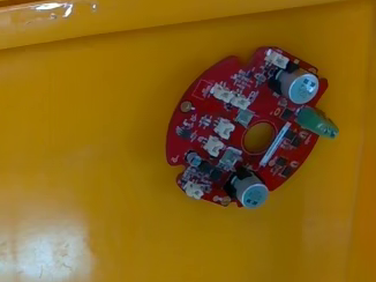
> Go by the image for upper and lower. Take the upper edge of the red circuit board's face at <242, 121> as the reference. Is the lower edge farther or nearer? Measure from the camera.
farther
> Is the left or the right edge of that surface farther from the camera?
right
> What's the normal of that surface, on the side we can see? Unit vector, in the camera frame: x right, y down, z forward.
(0.36, 0.45, -0.82)
